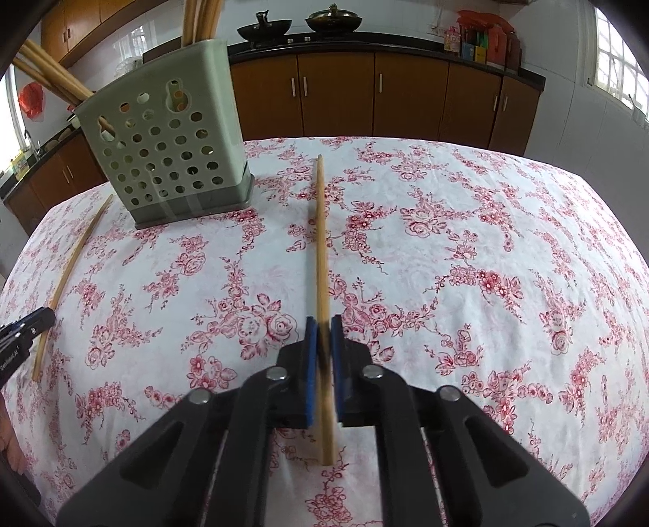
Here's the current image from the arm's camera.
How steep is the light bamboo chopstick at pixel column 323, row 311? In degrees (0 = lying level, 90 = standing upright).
0°

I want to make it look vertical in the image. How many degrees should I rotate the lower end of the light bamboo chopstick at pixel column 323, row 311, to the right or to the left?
turn it to the left by 1°

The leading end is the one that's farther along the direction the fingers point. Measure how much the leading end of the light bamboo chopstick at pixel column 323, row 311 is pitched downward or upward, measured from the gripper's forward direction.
upward by 36°

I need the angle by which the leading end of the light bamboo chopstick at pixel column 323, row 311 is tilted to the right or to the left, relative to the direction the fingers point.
to the left by 2°

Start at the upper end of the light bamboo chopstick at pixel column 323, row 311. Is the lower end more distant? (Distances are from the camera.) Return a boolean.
false

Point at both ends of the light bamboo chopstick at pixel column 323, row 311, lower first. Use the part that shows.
column 327, row 465 and column 319, row 155

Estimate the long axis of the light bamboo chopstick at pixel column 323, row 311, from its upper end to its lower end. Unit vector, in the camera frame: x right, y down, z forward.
x=0.03, y=0.77, z=-0.64

